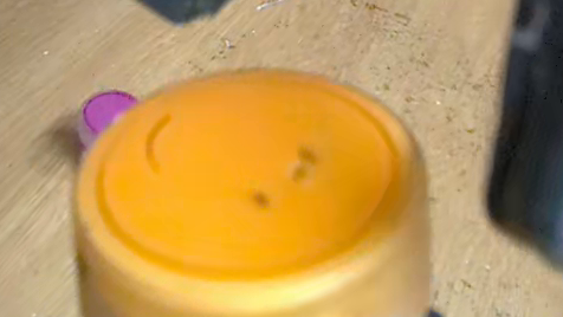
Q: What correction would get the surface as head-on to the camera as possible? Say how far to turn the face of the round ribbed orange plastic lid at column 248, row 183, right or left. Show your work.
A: Normal (right, down, forward): x=0.01, y=-0.73, z=-0.69
Result: turn it 1 deg right
